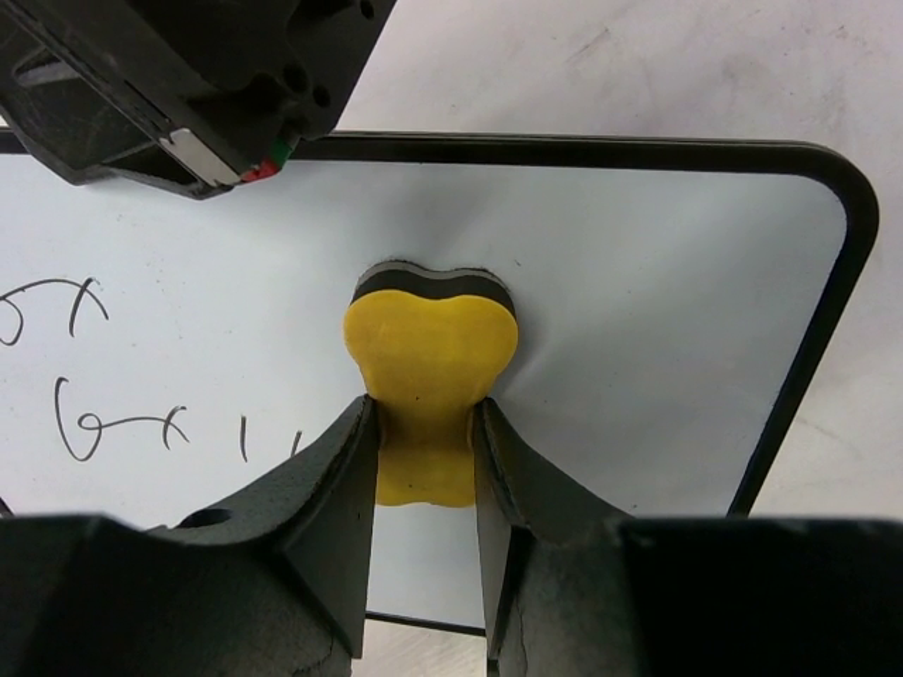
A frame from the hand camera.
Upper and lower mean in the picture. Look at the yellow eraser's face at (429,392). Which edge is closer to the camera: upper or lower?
upper
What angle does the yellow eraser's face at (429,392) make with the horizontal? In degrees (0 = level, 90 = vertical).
28 degrees
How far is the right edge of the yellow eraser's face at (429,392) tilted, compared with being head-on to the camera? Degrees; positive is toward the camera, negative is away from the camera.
5
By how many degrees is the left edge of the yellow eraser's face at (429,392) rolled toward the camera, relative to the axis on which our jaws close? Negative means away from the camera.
-1
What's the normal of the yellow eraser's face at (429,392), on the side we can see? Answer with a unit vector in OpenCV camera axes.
(-0.04, 0.40, -0.91)
